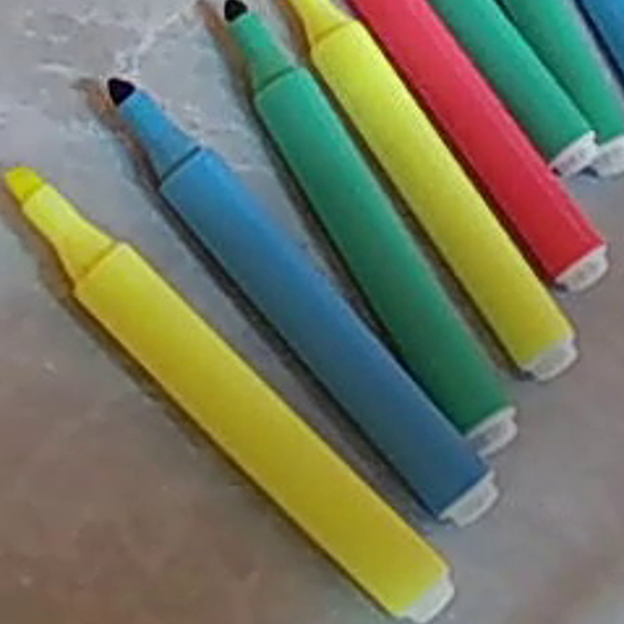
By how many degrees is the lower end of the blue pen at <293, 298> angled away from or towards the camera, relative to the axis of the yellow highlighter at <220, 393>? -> towards the camera by 5 degrees
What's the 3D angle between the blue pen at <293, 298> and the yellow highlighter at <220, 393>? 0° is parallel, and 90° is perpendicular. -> 6 degrees
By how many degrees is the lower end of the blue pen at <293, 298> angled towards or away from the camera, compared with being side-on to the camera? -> towards the camera by 3 degrees
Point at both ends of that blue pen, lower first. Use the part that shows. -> <480, 514> and <111, 81>
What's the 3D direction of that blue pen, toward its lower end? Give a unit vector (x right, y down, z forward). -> [0.65, 0.76, -0.04]
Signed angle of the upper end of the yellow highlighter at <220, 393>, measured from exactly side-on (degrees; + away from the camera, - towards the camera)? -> -2
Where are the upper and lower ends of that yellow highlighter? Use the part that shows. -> <7, 172> and <440, 611>
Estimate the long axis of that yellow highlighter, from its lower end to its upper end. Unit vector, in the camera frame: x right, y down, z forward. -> [-0.70, -0.71, -0.05]
